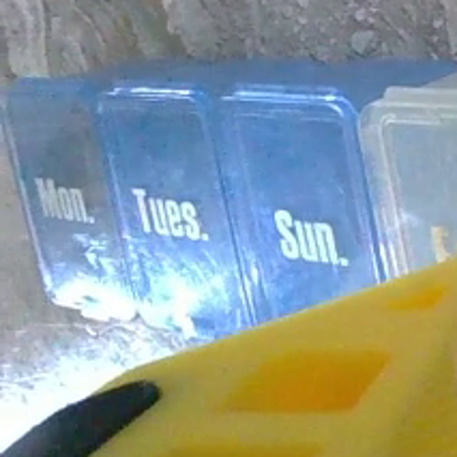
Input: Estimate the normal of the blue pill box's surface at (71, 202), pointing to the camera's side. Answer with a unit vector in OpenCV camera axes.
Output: [-0.78, 0.38, -0.49]
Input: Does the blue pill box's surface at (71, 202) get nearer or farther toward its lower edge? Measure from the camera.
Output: Farther.
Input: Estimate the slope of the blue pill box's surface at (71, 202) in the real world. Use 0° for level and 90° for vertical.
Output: 7 degrees.
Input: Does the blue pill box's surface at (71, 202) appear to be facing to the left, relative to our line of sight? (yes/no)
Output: Yes.
